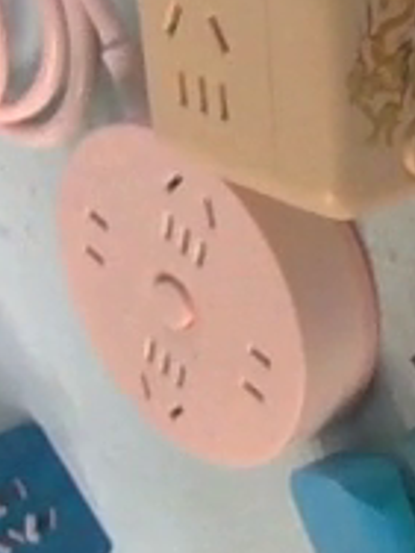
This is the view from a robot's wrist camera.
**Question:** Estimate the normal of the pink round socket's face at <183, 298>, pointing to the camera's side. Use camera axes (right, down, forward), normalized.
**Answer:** (-0.77, 0.31, -0.56)

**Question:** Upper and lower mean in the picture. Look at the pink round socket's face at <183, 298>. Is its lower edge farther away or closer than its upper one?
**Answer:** Farther away.

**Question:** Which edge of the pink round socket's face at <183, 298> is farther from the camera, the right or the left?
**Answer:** The left edge.

